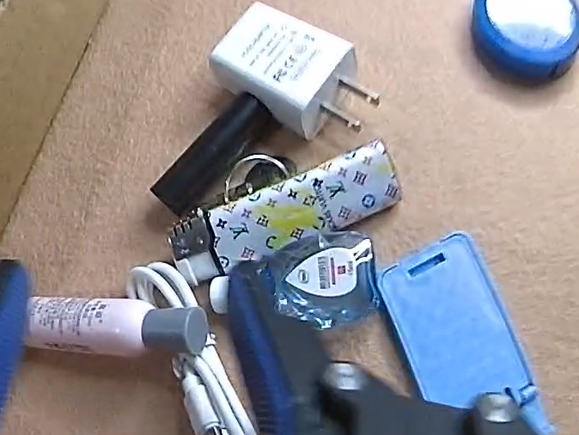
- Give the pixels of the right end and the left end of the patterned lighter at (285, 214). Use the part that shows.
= (395, 169) and (172, 255)
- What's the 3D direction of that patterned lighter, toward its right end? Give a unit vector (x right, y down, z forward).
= (0.94, -0.35, -0.02)
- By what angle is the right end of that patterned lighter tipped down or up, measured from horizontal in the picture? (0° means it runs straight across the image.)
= 21 degrees up
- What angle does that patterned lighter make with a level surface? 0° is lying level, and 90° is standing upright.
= 0 degrees
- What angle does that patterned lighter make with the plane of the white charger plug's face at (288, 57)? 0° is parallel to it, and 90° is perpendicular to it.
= 1 degree
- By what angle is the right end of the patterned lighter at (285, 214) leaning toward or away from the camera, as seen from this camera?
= 2 degrees toward
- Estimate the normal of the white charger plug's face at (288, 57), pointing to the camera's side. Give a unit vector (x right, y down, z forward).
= (-0.16, -0.33, -0.93)
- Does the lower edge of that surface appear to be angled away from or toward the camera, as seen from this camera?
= toward
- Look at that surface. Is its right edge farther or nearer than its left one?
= nearer
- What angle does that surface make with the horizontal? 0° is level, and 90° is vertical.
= 1 degree
